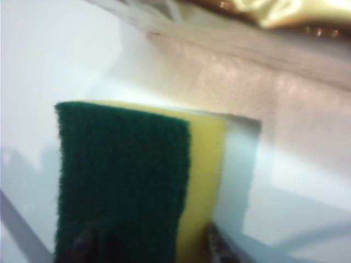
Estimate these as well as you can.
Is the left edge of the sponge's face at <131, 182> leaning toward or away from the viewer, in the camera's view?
away from the viewer
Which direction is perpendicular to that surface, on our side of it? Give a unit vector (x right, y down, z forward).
[-0.49, 0.06, -0.87]
